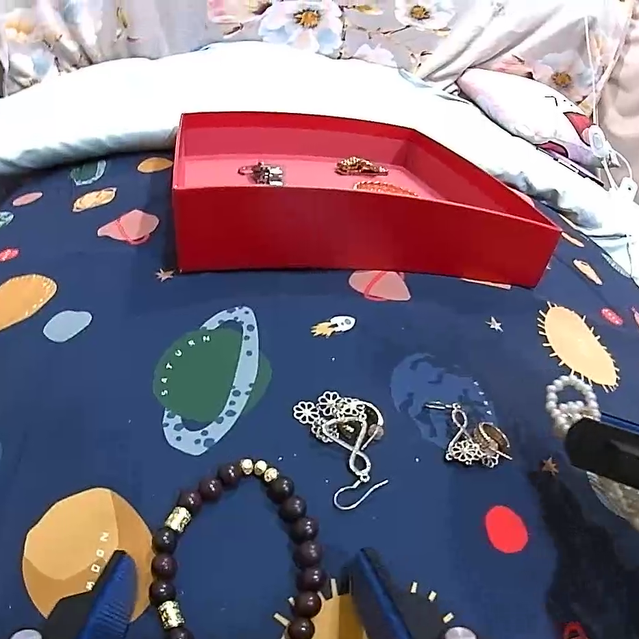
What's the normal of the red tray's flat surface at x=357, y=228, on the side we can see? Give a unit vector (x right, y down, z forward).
[0.22, 0.65, -0.73]

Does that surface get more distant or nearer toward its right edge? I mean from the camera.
More distant.

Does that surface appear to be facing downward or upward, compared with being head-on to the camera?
Downward.

